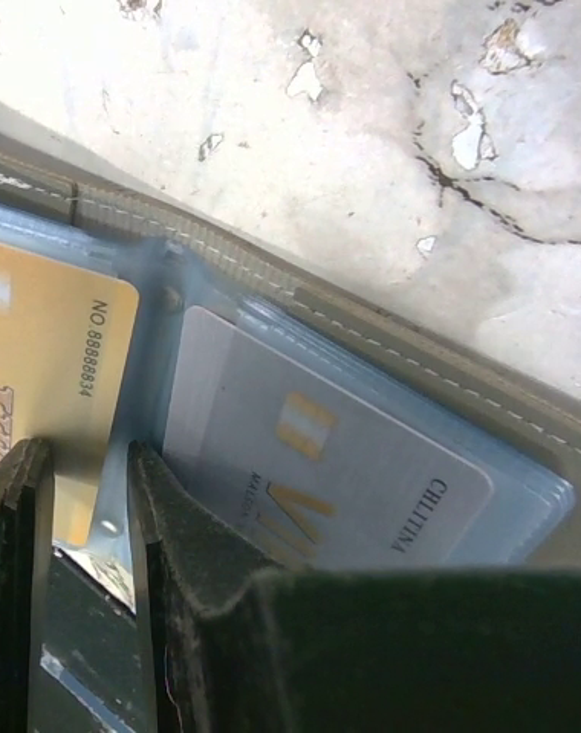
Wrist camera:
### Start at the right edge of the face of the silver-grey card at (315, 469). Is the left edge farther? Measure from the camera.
yes

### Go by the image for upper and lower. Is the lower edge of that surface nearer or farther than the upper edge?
farther

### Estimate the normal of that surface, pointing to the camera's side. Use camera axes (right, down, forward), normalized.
[-0.41, 0.42, -0.81]

